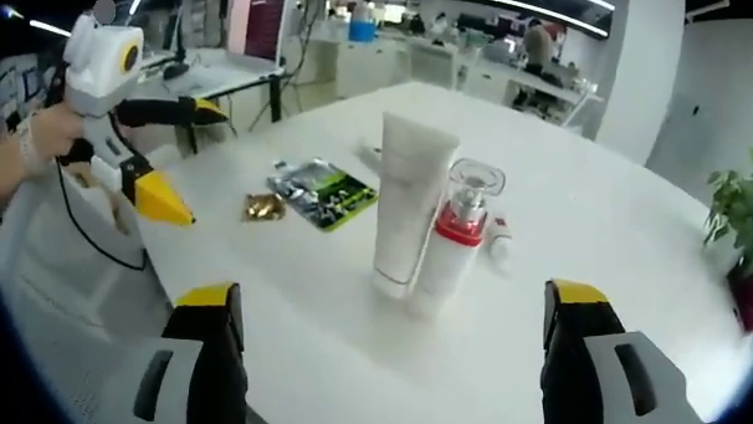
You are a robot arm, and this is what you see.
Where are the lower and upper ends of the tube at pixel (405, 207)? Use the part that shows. (388, 296) and (421, 117)
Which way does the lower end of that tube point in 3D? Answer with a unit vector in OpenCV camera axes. x=-0.09, y=0.80, z=0.59
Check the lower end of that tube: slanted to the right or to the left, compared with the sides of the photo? left
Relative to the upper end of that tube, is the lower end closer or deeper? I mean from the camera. deeper
